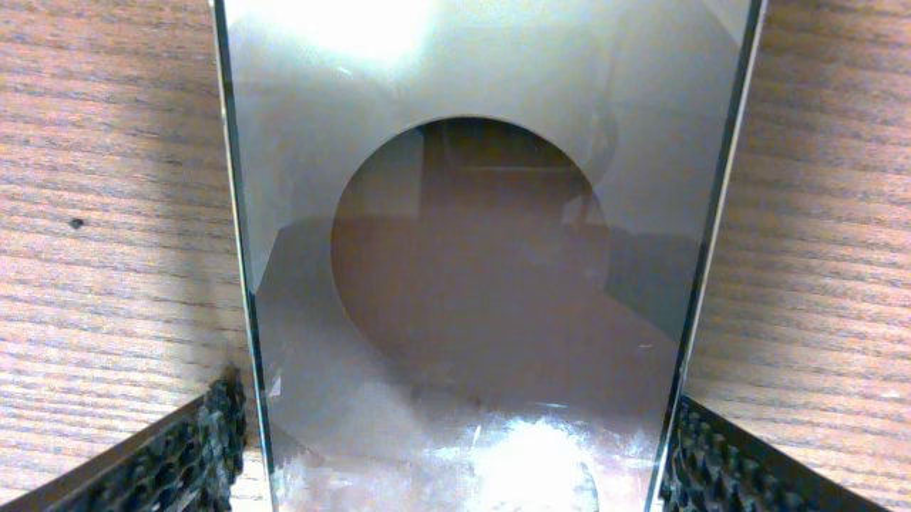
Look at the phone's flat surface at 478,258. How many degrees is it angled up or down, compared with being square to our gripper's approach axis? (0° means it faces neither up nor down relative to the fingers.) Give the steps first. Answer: Normal (right, down, forward): x=-0.03, y=0.30, z=-0.95
Fingers: x=0.01, y=-0.44, z=0.90
Result: 8 degrees up
